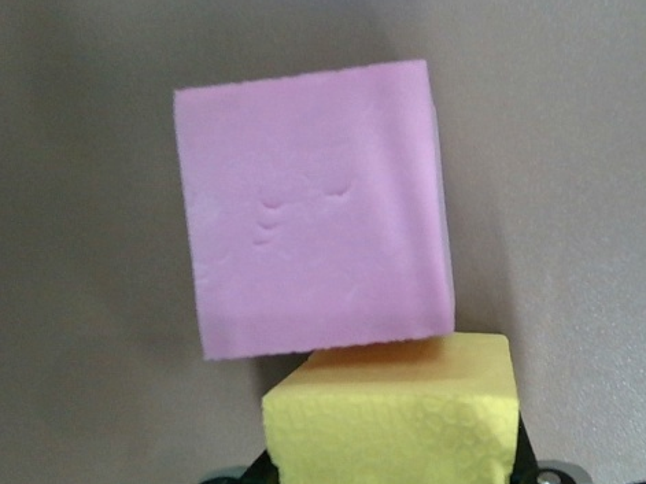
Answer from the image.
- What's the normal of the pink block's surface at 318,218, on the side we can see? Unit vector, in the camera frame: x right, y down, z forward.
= x=-0.25, y=0.02, z=-0.97
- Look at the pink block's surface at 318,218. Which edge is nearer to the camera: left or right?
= Right.
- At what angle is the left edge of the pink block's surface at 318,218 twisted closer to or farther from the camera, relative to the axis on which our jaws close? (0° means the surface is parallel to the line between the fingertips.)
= Farther by 2°.
